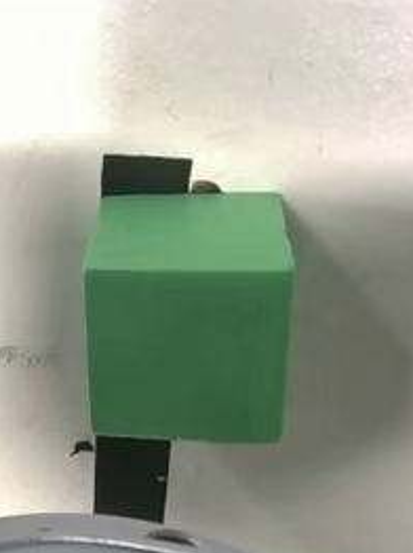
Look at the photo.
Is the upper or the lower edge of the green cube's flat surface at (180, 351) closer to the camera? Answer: upper
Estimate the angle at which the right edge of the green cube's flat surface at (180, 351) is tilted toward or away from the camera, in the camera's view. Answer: toward by 2 deg
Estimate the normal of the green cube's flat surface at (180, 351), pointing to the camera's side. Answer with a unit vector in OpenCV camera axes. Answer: (0.01, 0.42, -0.91)
